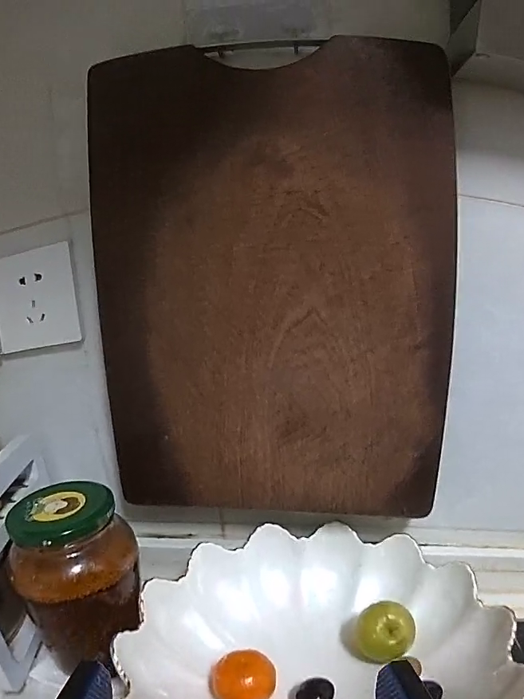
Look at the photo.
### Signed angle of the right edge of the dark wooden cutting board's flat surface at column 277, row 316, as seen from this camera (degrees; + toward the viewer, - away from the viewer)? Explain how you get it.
Normal (right, down, forward): [-0.12, 0.17, -0.98]
Result: 5

